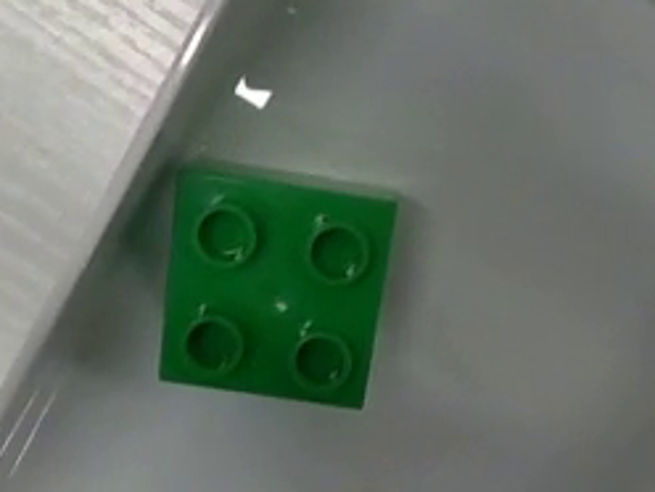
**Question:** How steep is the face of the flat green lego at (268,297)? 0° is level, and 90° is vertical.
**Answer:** 1 degree

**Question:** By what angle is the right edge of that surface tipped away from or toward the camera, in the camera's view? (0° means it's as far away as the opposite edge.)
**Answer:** toward by 3 degrees

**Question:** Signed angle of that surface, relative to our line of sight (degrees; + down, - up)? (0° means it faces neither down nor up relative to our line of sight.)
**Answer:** 11

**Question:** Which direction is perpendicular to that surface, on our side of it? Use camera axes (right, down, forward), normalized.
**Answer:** (0.00, 0.15, -0.99)

